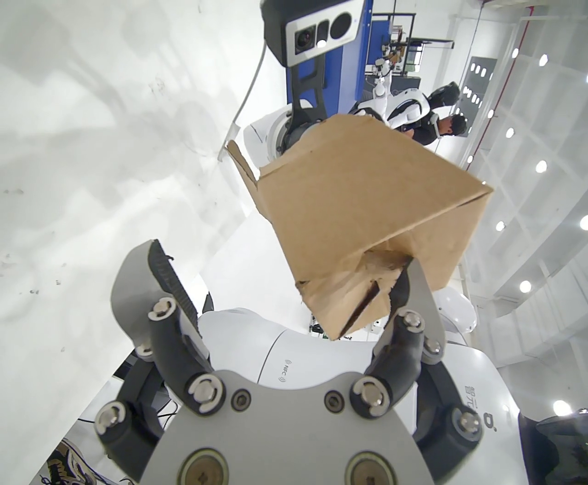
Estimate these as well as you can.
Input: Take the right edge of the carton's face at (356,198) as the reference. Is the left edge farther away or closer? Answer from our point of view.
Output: farther away
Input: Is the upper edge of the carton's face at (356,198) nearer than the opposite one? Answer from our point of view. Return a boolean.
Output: false
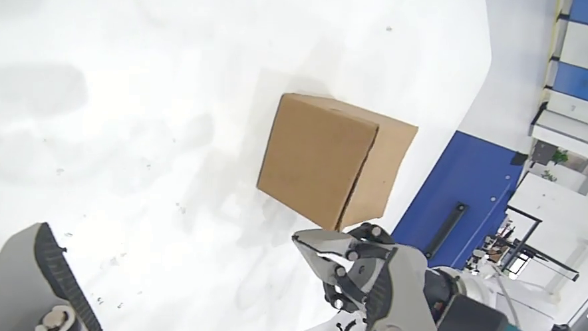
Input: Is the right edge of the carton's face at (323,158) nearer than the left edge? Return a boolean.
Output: true
